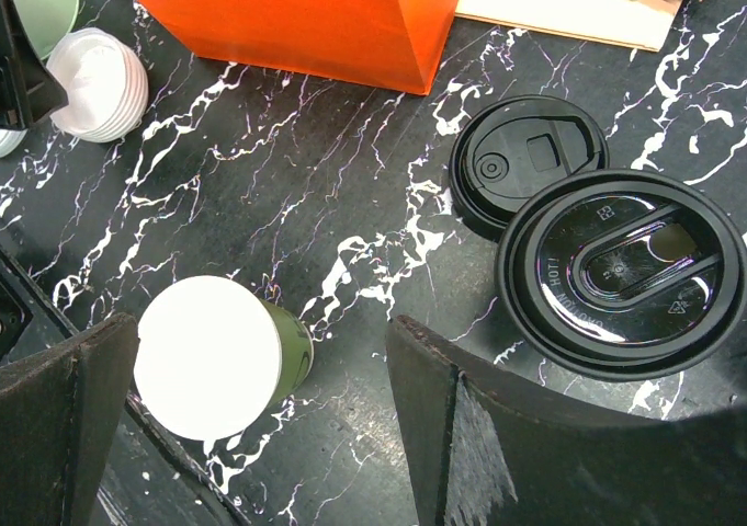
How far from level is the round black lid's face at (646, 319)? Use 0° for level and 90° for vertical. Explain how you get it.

Normal (right, down, forward): x=-0.19, y=-0.15, z=-0.97
Up: x=-0.18, y=-0.14, z=-0.97
Result: 1°

